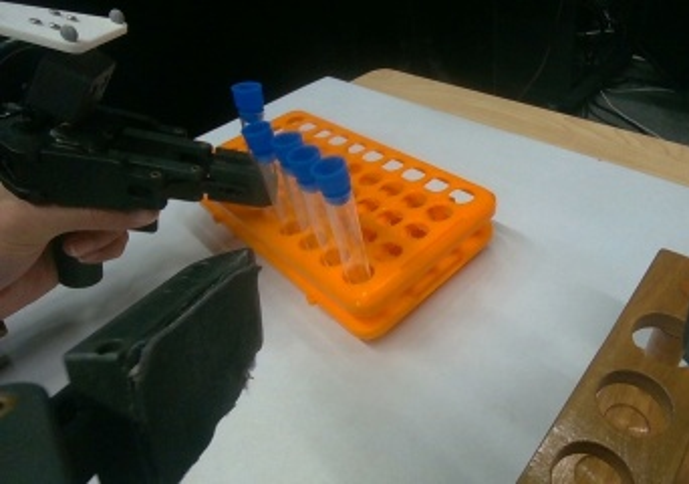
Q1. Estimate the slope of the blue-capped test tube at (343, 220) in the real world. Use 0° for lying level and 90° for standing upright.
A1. 83 degrees

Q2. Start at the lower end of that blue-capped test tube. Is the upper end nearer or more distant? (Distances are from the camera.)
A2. nearer

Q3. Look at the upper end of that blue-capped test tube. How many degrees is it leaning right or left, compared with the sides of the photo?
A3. 15 degrees left

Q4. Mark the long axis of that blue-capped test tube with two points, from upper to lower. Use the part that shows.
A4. (326, 157) and (360, 282)

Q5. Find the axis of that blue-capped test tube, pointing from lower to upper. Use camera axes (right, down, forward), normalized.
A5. x=-0.19, y=-0.66, z=-0.73

